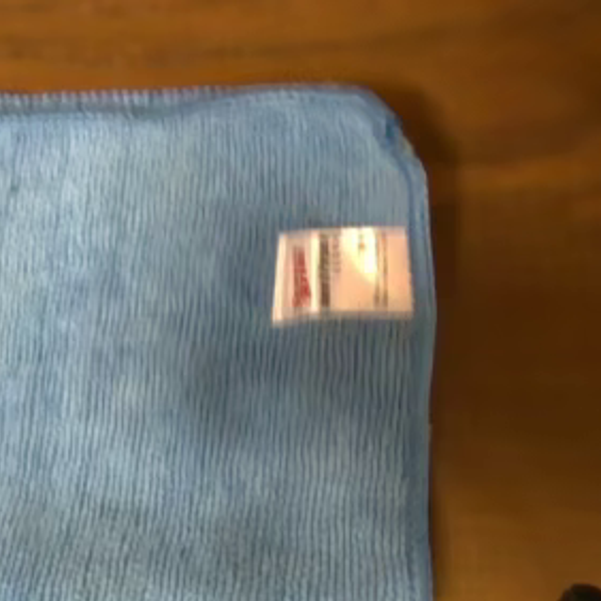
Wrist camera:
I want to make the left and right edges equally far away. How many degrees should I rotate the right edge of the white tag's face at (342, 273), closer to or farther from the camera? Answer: Turn it 8 deg farther from the camera
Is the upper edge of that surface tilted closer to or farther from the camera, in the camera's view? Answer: Farther
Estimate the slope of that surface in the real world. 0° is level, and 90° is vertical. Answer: 12 deg
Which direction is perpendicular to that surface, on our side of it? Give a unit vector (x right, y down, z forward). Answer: [-0.19, -0.11, -0.97]
